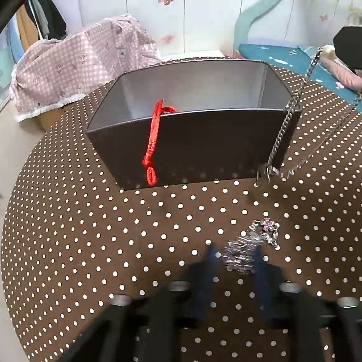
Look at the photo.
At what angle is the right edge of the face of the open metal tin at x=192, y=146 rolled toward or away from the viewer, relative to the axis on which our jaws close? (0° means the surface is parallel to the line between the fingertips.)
Away from the viewer by 8 deg.
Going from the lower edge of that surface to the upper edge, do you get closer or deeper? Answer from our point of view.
Closer.
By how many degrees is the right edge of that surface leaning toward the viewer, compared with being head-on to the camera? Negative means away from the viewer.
-1
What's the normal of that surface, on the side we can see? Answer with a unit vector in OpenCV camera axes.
[-0.01, 0.81, -0.59]
